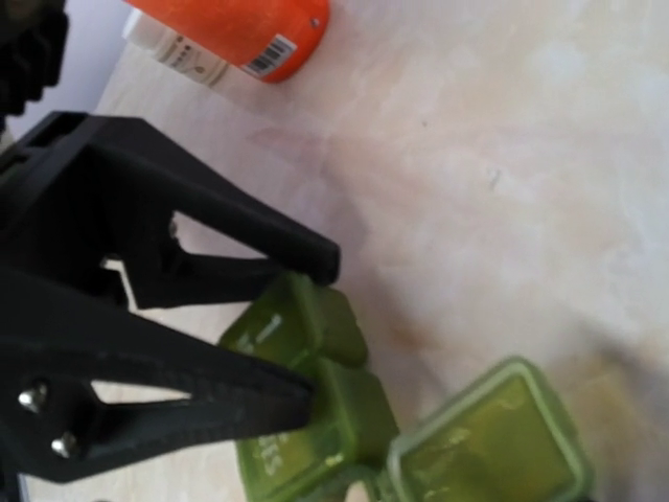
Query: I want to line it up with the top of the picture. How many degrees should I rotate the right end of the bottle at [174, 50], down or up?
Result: Turn it 32° up
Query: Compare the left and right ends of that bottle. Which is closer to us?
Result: The left end
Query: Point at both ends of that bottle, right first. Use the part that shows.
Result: [220, 79] and [127, 21]
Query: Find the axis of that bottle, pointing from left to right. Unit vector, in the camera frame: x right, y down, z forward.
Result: x=0.70, y=0.36, z=0.62
